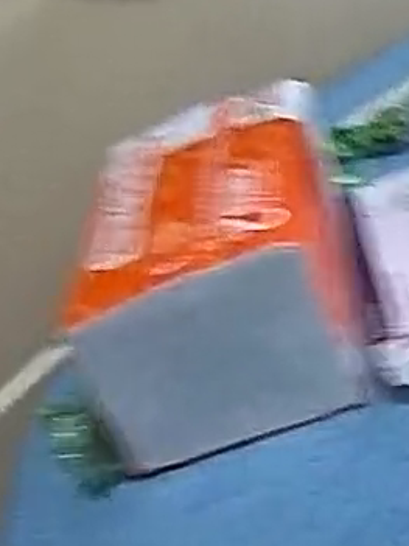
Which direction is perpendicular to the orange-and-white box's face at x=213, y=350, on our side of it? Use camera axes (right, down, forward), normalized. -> (-0.06, 0.54, -0.84)
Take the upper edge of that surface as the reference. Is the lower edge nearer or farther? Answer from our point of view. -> Farther
